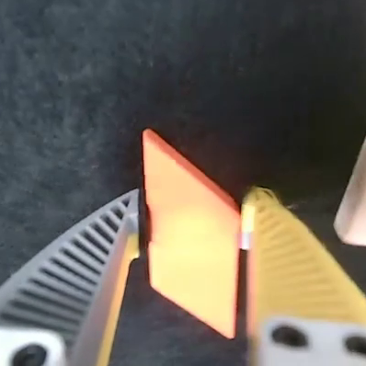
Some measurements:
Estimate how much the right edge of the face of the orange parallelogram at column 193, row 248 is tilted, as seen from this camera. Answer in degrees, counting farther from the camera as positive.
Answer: -4
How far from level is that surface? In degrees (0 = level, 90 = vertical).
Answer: 7 degrees
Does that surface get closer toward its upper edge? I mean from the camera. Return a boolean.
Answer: true
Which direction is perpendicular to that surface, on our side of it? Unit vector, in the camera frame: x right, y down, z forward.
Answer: (-0.07, 0.57, -0.82)
